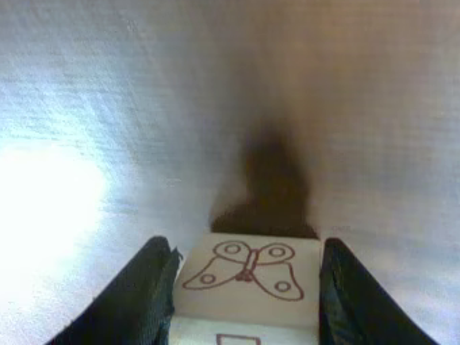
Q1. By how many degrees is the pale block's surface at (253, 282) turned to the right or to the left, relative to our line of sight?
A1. 1 deg to the left

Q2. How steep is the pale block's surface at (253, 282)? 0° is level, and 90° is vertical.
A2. 81 deg

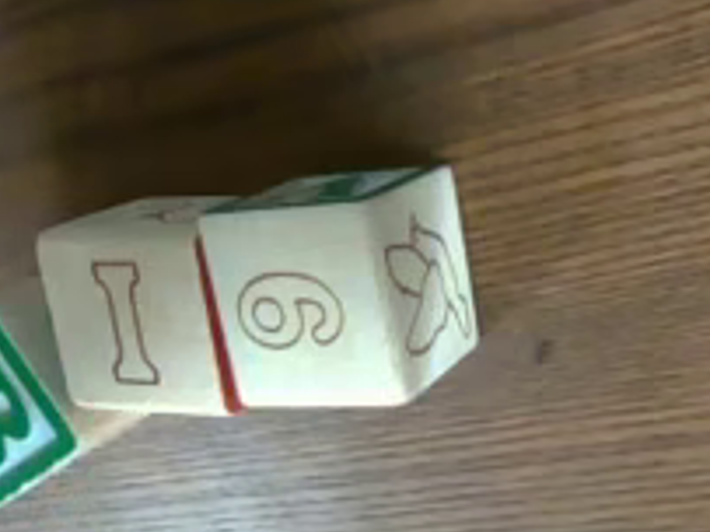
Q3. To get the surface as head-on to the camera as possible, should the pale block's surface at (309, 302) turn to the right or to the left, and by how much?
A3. turn it 31 deg to the right

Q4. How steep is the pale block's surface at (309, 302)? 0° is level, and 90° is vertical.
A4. 0 deg

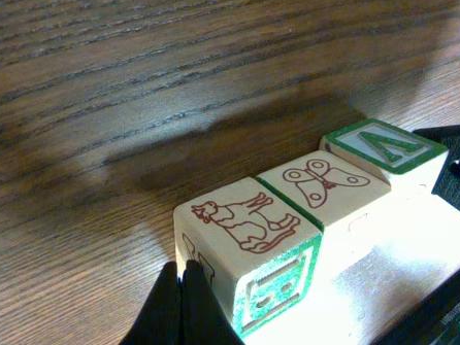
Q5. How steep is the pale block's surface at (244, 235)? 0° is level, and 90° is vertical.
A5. 90 deg

